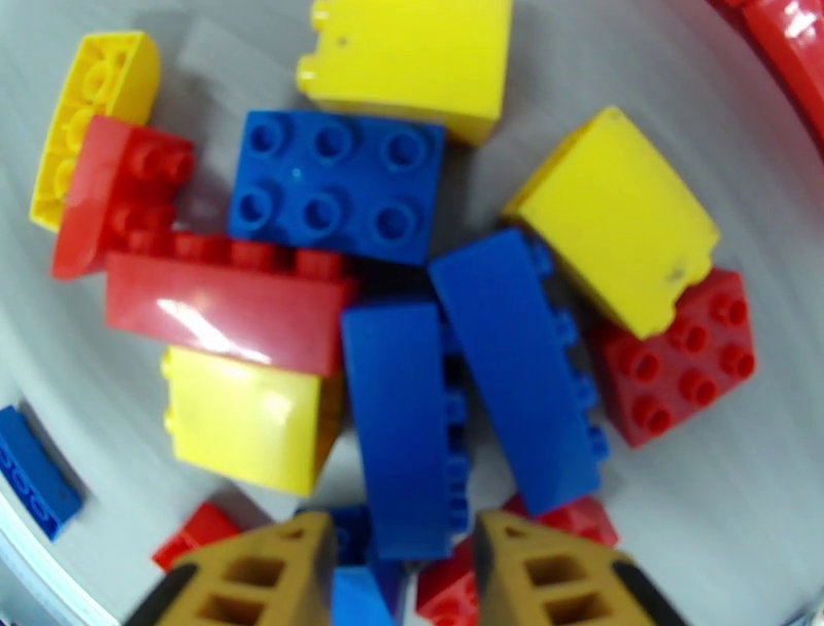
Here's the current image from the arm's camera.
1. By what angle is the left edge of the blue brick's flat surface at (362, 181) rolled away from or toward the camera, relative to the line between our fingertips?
3 degrees away from the camera.
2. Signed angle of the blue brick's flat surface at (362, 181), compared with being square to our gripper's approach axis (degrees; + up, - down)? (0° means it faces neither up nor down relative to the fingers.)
17
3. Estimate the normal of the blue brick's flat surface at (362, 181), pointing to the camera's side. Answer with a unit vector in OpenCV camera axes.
x=-0.05, y=0.18, z=-0.98
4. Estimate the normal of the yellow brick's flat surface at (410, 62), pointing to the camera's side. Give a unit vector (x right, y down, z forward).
x=-0.06, y=0.20, z=-0.98
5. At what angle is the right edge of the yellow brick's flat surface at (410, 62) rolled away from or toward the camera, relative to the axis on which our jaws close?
4 degrees toward the camera.
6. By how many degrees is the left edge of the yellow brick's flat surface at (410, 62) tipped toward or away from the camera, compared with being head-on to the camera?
4 degrees away from the camera.
